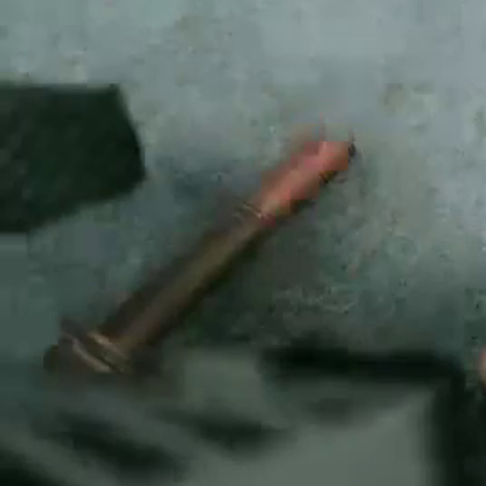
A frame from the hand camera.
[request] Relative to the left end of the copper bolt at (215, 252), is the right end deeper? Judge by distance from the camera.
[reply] yes
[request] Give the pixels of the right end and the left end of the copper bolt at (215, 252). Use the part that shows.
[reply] (343, 134) and (72, 387)
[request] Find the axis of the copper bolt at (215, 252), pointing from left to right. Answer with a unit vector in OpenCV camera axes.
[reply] [0.68, -0.70, 0.22]
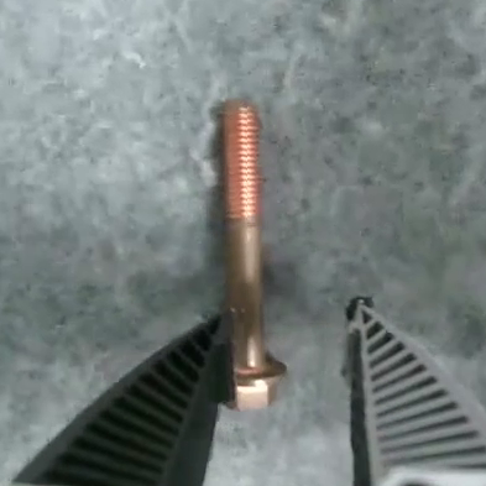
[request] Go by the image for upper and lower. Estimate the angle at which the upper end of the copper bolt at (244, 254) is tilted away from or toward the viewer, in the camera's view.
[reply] 2° toward
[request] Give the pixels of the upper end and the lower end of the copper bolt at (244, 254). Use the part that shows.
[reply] (238, 101) and (251, 408)
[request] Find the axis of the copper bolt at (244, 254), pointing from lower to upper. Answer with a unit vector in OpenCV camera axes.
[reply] [-0.04, -1.00, -0.02]
